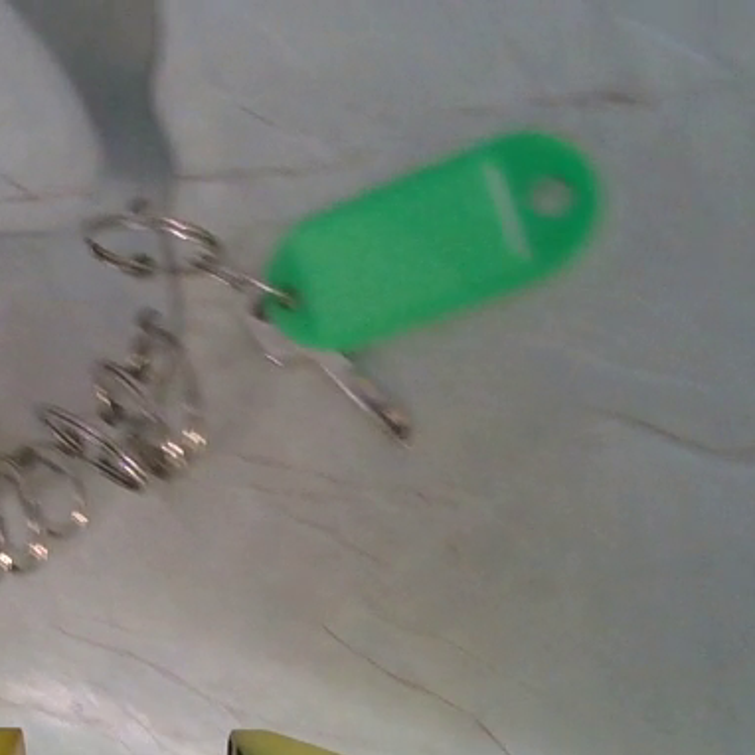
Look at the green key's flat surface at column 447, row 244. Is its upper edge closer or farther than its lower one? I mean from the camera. farther
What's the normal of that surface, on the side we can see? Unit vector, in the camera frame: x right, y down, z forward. x=0.00, y=-0.11, z=-0.99
